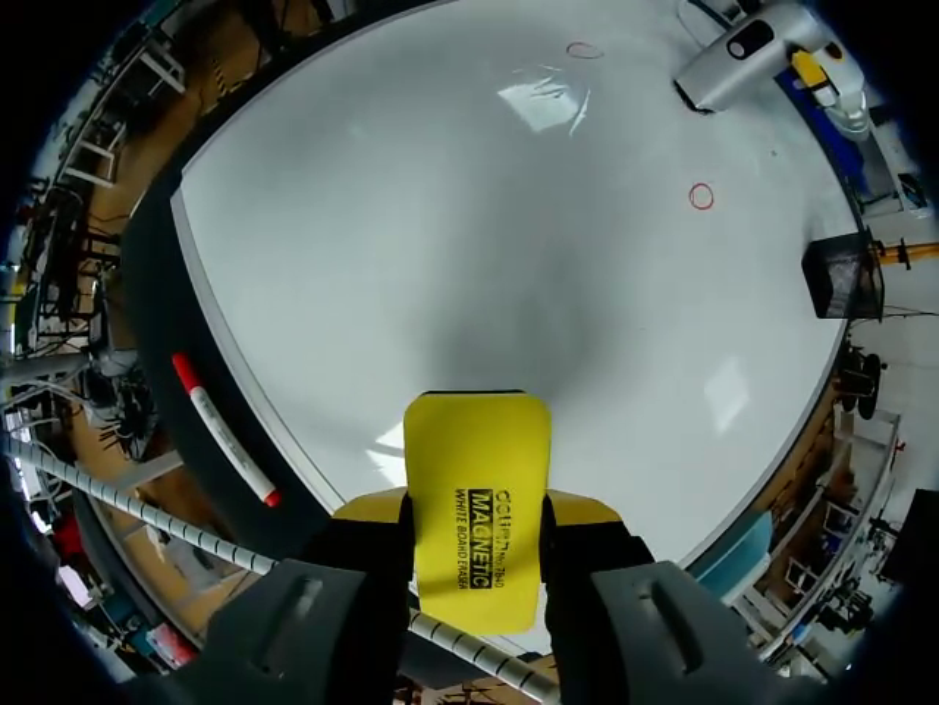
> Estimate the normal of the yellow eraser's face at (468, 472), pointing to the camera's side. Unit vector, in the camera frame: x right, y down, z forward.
(-0.03, -0.14, -0.99)
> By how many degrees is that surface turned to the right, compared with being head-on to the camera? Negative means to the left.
-2
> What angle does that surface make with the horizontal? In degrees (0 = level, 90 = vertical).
11 degrees
